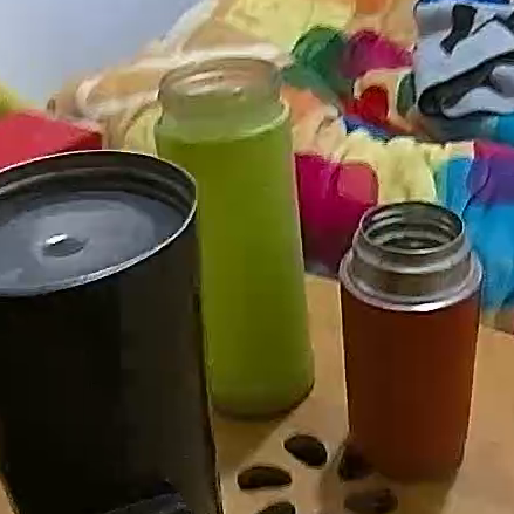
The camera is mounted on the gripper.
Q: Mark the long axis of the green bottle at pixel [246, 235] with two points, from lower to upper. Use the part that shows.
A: [275, 413] and [224, 57]
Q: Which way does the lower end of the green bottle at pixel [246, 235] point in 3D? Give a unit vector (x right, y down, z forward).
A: [0.13, 0.86, 0.50]
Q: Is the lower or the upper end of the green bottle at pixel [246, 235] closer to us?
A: upper
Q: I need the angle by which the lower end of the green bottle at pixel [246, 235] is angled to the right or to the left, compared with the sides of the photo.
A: right by 8 degrees
